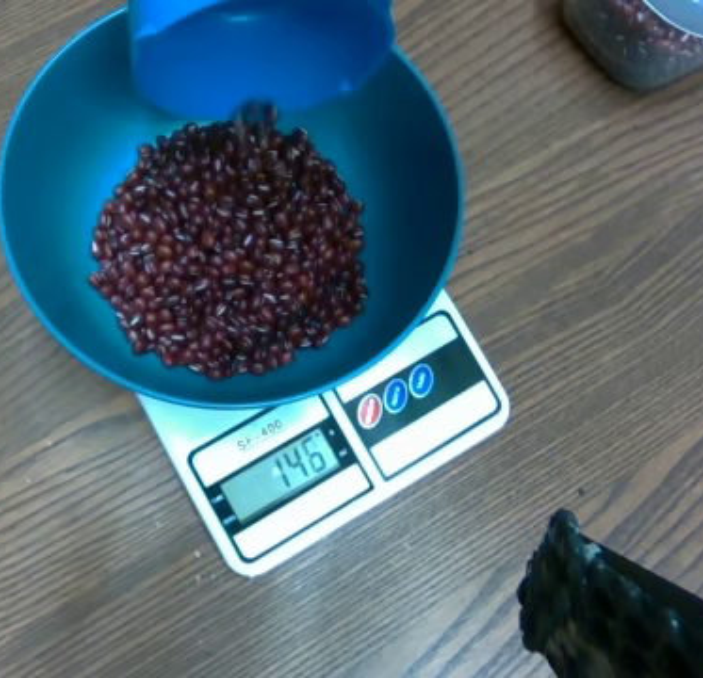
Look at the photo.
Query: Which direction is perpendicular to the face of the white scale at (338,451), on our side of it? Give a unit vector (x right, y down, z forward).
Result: (0.23, -0.16, -0.96)
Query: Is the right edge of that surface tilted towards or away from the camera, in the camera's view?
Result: away from the camera
